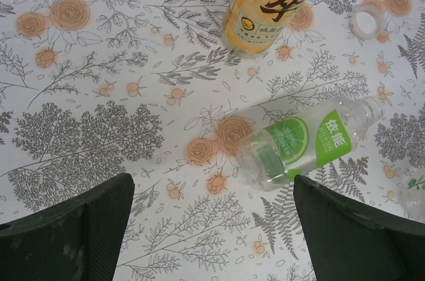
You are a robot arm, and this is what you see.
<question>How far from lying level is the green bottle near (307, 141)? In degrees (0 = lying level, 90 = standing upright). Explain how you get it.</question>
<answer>Ends: right (382, 103); left (243, 172)
Axis, left to right (right, down, forward): [0.89, -0.40, 0.22]
Up: [0.15, -0.14, -0.98]
Result: 1°</answer>
